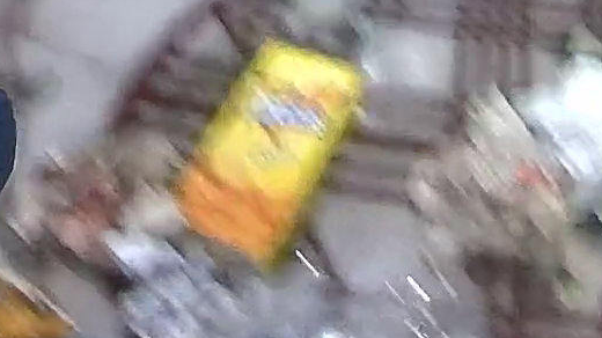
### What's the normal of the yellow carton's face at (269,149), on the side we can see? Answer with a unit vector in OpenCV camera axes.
x=-0.01, y=-0.56, z=-0.83

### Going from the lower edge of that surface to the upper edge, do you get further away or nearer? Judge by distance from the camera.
further away

